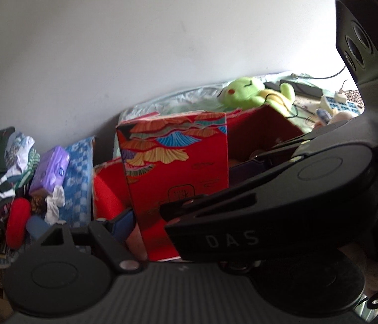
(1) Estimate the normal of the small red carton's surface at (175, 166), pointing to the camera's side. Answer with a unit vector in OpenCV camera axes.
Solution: (0.23, 0.24, -0.94)
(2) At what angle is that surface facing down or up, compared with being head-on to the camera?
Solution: 16° down
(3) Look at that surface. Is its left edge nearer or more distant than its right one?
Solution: nearer
